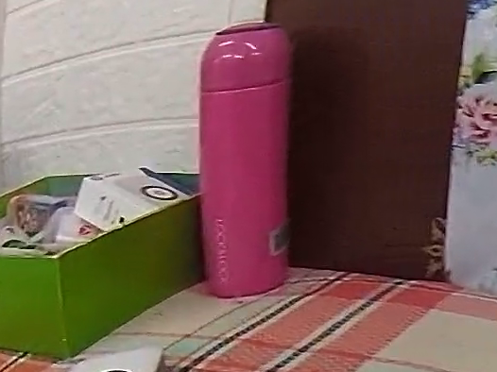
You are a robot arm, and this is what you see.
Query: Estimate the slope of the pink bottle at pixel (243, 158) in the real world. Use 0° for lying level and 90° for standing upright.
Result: 89 degrees.
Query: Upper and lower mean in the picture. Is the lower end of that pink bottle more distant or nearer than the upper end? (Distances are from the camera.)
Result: More distant.
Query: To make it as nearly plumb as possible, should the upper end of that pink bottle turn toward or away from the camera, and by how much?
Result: 0 degrees.
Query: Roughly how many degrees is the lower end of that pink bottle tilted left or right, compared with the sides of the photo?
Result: 1 degree right.
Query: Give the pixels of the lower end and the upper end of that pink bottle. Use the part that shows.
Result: (250, 294) and (247, 23)
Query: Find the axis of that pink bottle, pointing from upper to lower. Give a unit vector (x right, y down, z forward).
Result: (0.09, 0.97, 0.21)
